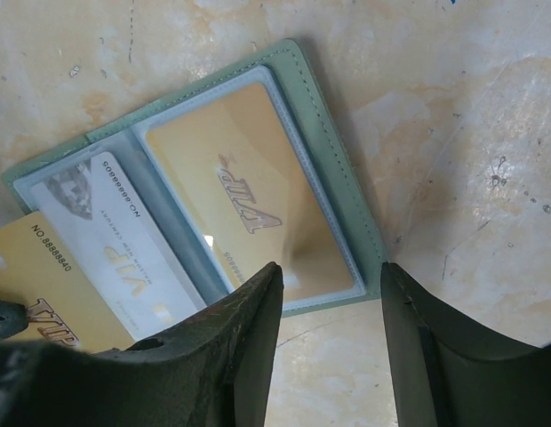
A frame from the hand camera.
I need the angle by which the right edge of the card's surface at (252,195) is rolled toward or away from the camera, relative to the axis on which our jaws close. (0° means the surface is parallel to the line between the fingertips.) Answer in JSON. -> {"direction": "toward", "degrees": 8}
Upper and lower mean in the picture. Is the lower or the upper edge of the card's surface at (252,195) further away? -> the lower edge
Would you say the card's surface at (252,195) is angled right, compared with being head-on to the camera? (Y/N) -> N
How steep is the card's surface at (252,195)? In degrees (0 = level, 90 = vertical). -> 4°
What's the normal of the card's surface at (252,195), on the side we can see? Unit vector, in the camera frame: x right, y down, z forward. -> x=-0.29, y=0.42, z=-0.86
